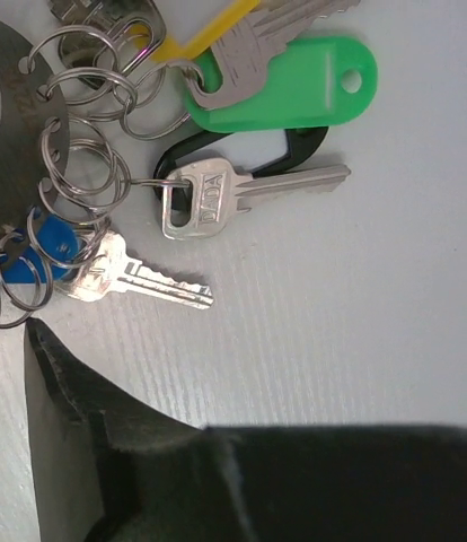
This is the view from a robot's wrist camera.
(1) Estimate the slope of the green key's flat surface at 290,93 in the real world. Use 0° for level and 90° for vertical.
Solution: 11°
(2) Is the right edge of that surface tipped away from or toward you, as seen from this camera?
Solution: away
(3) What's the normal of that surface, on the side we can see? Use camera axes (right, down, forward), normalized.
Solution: x=0.26, y=0.34, z=-0.91
